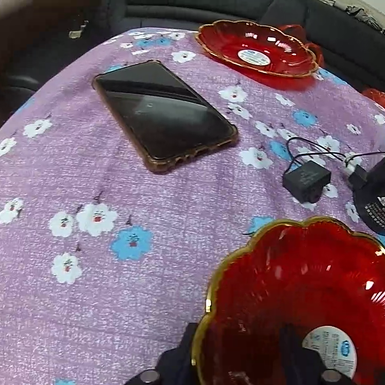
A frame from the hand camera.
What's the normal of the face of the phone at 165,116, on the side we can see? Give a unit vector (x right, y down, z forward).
[0.11, -0.56, -0.82]

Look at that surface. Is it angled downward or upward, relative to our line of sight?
upward

